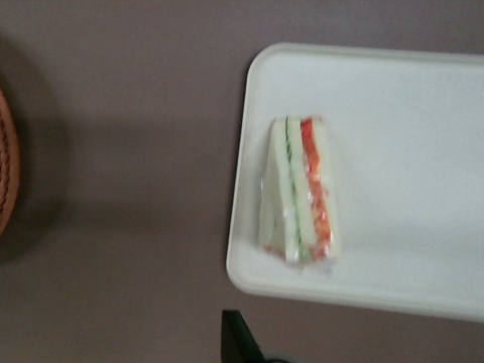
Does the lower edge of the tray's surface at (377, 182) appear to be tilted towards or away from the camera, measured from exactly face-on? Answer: away
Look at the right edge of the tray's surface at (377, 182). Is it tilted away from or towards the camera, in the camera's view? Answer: away
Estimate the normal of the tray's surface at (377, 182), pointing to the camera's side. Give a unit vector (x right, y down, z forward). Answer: [0.08, 0.26, -0.96]
